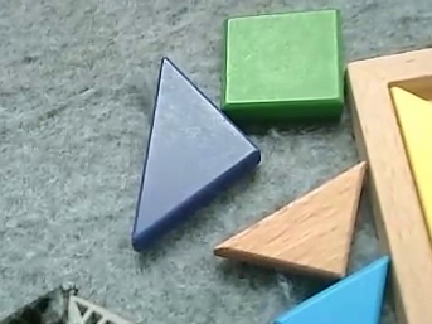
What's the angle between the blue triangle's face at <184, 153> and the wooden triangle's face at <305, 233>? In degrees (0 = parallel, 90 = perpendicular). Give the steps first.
Normal (right, down, forward): x=-0.07, y=-0.45, z=-0.89
Other normal: x=-0.07, y=-0.44, z=-0.89
Result: 0 degrees.
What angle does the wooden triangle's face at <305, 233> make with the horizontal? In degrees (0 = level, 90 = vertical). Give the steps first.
Normal (right, down, forward): x=-0.07, y=-0.44, z=-0.89
Up: x=-0.08, y=-0.45, z=-0.89
Result: 1 degree.
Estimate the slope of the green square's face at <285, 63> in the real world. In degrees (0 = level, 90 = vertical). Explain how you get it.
Normal (right, down, forward): x=-0.08, y=-0.45, z=-0.89
Up: x=-0.08, y=-0.45, z=-0.89
Result: 0 degrees.
